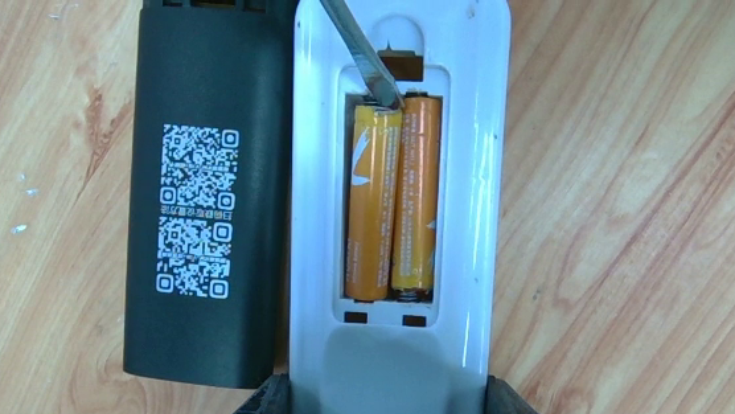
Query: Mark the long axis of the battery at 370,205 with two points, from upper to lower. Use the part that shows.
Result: 374,104 and 367,301
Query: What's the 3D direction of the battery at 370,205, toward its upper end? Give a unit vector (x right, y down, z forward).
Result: [0.04, -1.00, 0.04]
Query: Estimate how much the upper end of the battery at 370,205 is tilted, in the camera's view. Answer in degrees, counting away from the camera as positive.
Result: 2
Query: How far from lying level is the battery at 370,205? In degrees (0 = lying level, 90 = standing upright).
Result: 2°
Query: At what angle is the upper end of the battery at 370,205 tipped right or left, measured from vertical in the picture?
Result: 2° right
